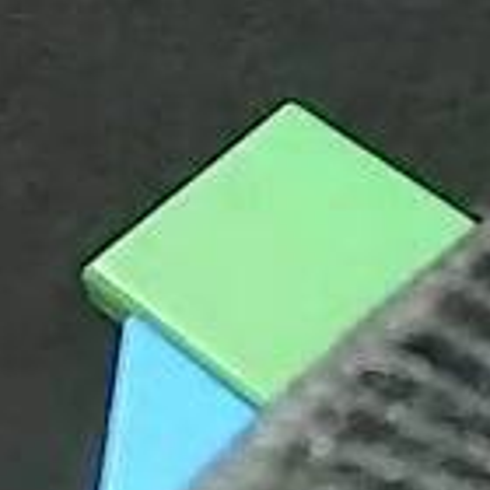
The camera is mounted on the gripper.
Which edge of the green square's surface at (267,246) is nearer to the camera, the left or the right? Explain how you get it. Normal (right, down, forward): (-0.13, -0.50, -0.86)
Result: The right edge
